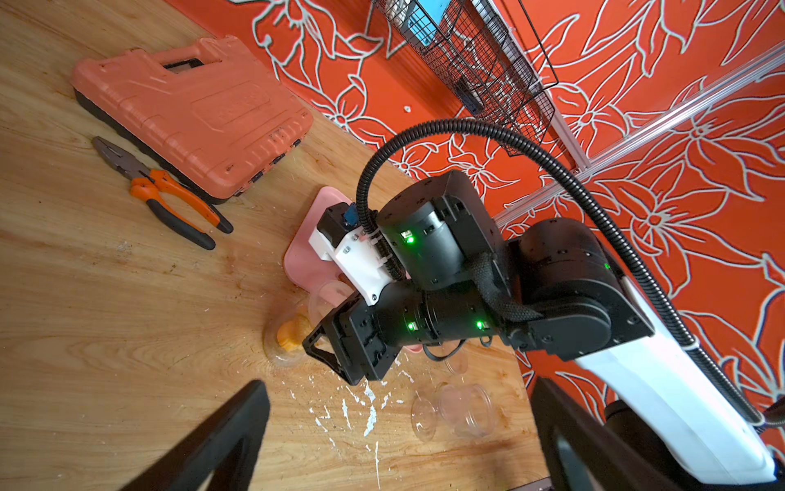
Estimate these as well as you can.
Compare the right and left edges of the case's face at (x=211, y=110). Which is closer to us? The left edge
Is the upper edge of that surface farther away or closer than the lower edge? Farther away
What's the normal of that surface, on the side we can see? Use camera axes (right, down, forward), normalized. [0.68, -0.43, -0.59]
